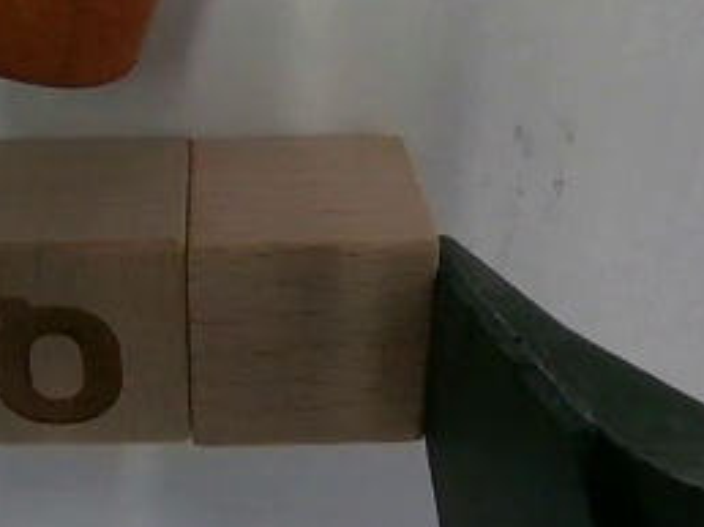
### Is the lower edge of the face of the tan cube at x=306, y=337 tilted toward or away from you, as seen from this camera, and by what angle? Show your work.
Normal (right, down, forward): x=0.12, y=0.52, z=-0.84
Result: Away from me by 35 degrees.

